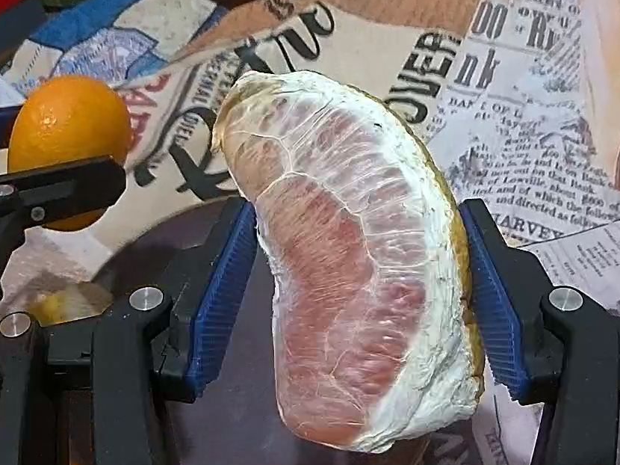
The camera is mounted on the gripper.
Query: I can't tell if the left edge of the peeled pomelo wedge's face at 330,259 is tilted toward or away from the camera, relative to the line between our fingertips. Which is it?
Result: away
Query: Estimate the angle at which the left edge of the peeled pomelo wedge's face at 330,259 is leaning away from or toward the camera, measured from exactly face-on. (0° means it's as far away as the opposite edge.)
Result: 28 deg away
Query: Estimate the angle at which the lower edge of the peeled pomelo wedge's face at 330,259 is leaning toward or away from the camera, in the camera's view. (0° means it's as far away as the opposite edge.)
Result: 12 deg toward
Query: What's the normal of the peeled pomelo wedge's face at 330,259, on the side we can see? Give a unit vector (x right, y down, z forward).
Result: (-0.50, -0.23, -0.83)
